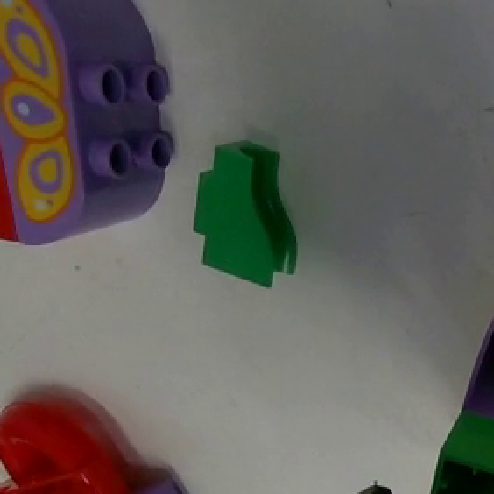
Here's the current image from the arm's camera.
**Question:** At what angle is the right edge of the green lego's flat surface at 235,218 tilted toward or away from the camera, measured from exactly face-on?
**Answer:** Toward by 23 degrees.

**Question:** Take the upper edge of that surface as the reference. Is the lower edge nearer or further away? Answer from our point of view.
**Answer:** Further away.

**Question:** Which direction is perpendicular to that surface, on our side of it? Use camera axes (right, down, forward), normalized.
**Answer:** [-0.38, 0.23, -0.90]

